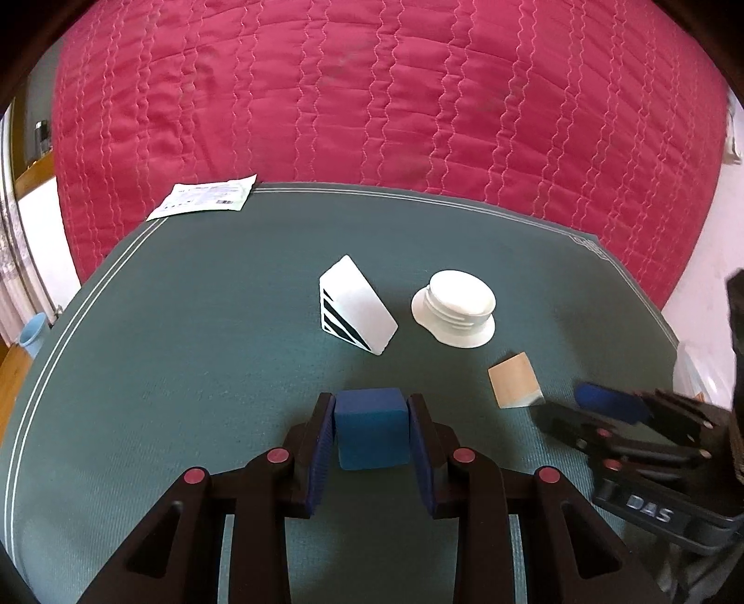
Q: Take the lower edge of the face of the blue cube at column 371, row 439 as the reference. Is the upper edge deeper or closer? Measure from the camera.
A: Closer
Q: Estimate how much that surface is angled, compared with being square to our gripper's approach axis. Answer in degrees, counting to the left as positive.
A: -4
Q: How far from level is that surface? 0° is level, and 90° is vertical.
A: 55 degrees
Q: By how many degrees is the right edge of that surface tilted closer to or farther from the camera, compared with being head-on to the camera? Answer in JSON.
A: {"direction": "farther", "degrees": 5}
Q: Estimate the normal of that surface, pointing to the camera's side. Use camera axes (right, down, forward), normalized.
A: [0.07, 0.12, -0.99]
